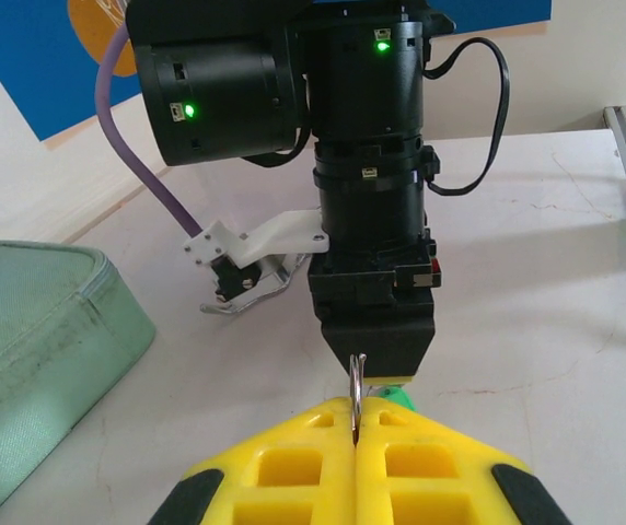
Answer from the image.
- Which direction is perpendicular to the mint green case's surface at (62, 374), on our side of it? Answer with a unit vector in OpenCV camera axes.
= (0.86, 0.05, -0.51)
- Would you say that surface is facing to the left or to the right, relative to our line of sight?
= To the right.
